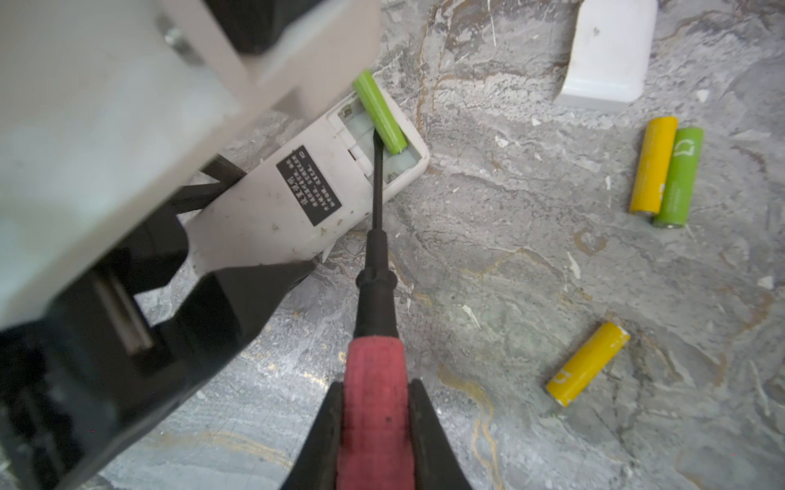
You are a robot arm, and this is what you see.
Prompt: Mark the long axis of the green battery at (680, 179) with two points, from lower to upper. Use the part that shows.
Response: (670, 228) and (690, 127)

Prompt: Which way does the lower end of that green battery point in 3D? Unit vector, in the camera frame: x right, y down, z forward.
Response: (-0.25, 0.97, -0.05)

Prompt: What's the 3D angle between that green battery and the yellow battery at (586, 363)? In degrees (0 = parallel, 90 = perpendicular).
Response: 29°

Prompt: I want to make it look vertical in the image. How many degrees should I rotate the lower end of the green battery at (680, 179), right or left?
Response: turn it 11° right

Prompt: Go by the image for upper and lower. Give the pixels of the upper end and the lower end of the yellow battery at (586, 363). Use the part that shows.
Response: (620, 326) and (554, 399)

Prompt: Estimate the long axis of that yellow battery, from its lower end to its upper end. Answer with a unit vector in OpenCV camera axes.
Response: (0.69, -0.72, 0.03)

